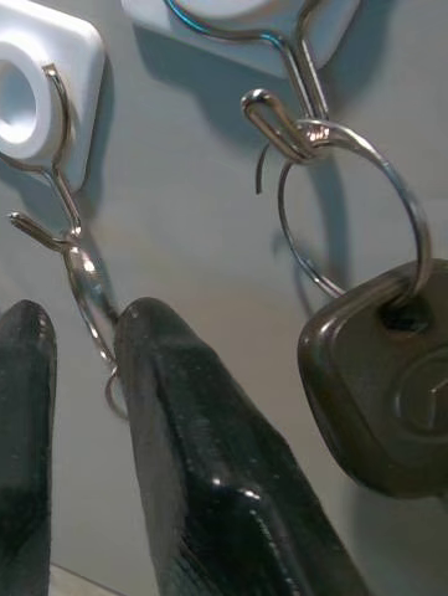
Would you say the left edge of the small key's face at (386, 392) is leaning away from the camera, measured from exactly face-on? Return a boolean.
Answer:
false
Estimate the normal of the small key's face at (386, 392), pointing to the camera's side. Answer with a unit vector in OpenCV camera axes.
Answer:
[0.34, 0.05, -0.94]
